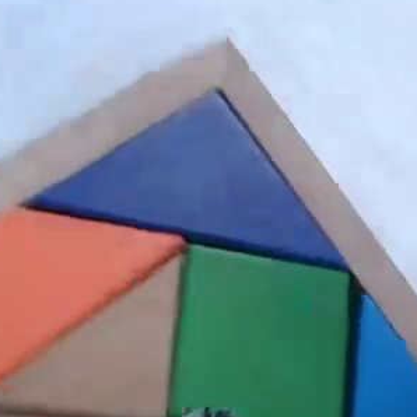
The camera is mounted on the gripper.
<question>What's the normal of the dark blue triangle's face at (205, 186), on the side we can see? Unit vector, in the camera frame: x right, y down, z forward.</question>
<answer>[0.14, -0.39, -0.91]</answer>
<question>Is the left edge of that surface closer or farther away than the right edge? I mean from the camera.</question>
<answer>Closer</answer>
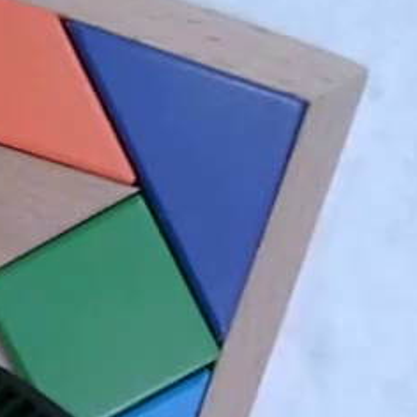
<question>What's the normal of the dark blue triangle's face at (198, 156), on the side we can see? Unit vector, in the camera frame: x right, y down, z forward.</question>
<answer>[0.38, -0.04, -0.93]</answer>
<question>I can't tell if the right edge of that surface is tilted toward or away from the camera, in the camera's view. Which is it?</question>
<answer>Away</answer>
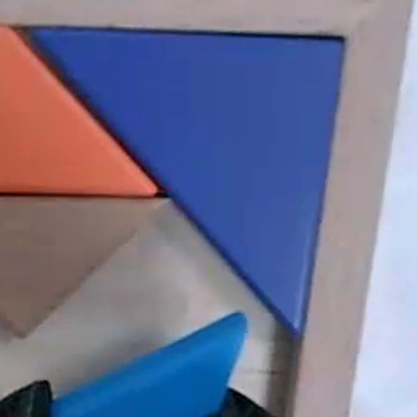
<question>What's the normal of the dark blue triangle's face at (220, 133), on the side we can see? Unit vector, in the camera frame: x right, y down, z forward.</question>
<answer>[0.09, 0.19, -0.98]</answer>
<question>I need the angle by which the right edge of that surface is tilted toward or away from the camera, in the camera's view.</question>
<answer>6 degrees away</answer>
